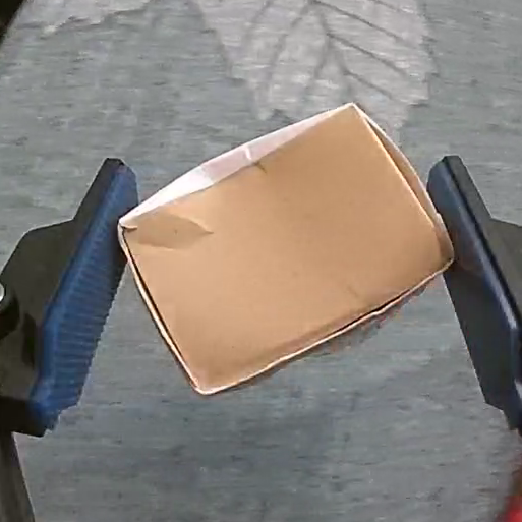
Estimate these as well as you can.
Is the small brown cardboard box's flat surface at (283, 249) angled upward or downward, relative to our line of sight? Up
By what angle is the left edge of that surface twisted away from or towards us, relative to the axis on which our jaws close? 1° away
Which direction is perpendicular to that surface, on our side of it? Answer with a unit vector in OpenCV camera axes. [-0.03, -0.13, -0.99]
